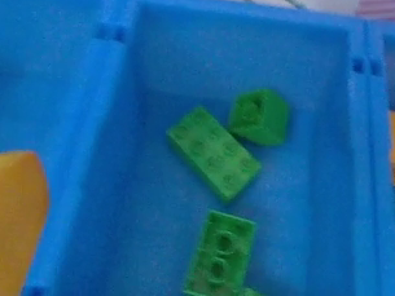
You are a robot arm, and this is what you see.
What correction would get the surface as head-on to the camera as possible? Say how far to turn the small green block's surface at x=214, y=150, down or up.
turn it 23 degrees down
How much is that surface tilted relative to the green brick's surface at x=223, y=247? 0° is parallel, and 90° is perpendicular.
8 degrees
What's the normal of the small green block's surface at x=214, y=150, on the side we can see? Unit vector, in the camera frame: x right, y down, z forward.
(0.00, -0.39, -0.92)
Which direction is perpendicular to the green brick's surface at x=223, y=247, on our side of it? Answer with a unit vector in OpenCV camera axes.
(-0.13, -0.42, -0.90)
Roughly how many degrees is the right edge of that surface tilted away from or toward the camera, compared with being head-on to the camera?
5 degrees toward
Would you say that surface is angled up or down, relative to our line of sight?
up
